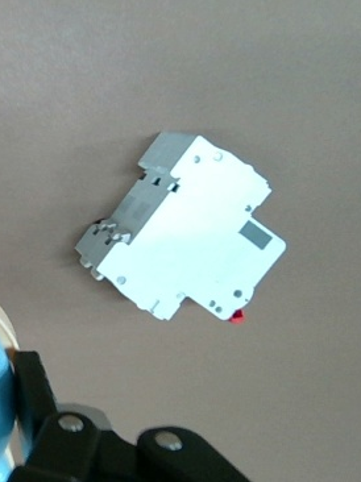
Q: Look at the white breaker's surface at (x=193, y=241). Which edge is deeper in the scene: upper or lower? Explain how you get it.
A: Normal (right, down, forward): x=0.44, y=0.26, z=-0.86
Result: Lower
